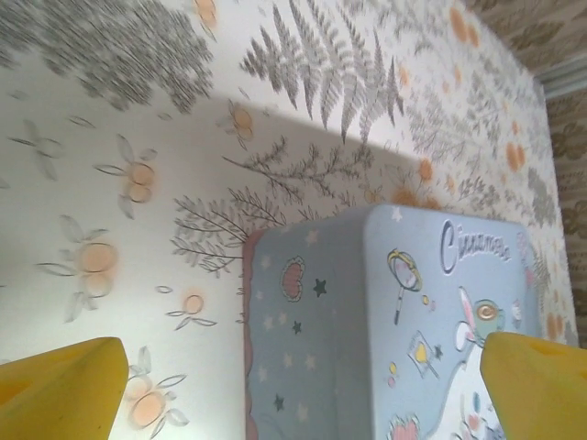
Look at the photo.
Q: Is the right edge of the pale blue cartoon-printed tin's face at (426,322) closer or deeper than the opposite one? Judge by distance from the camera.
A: deeper
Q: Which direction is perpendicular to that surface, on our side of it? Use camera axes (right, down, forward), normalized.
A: (0.65, -0.12, -0.75)
